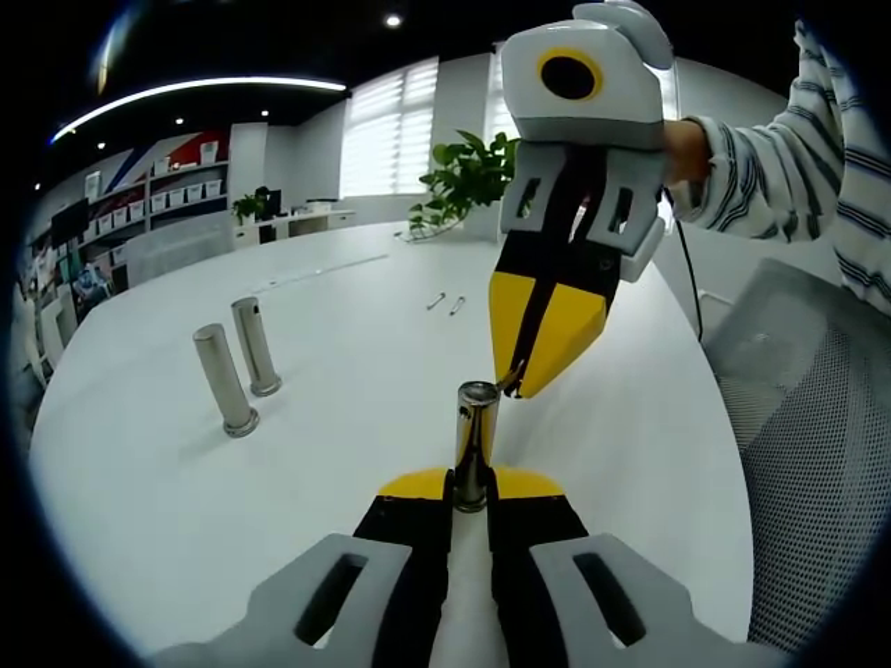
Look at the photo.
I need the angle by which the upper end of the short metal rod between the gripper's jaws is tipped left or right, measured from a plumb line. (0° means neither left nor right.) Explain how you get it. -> Ends: upper [481, 381]; lower [467, 511]
Axis, lower to upper (right, down, forward): x=0.02, y=-0.92, z=-0.40
Up: x=0.04, y=-0.90, z=-0.44
Result: left by 1 degree
